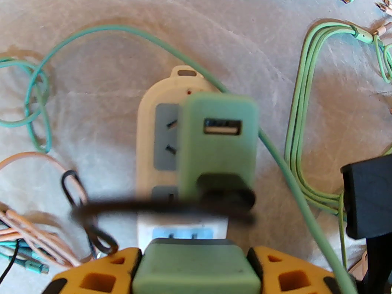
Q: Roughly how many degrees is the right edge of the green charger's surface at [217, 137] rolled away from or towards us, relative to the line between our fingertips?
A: Towards by 1°.
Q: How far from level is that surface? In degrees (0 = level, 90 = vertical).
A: 7°.
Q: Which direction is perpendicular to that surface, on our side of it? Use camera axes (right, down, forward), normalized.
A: (0.06, 0.01, -1.00)
